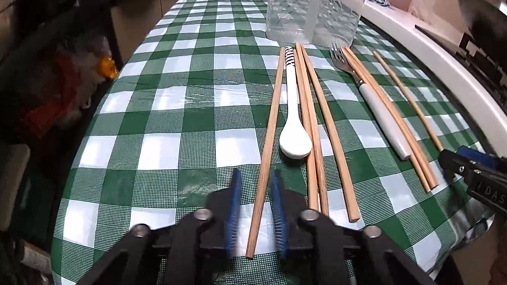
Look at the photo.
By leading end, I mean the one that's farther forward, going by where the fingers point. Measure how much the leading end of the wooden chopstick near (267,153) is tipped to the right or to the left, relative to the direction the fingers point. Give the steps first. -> Ends: upper (283,47); lower (249,258)
Axis, lower to upper (right, down, forward): (0.17, -0.77, 0.62)
Fingers: (0.01, -0.35, 0.94)
Result: To the right by 11°.
